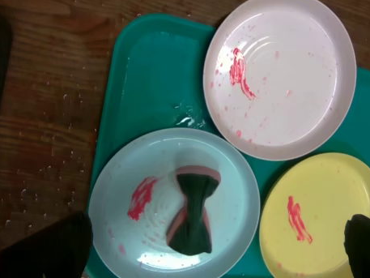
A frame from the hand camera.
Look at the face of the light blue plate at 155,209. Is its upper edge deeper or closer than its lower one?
closer

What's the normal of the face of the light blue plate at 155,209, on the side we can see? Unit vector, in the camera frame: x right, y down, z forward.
[0.09, 0.12, -0.99]

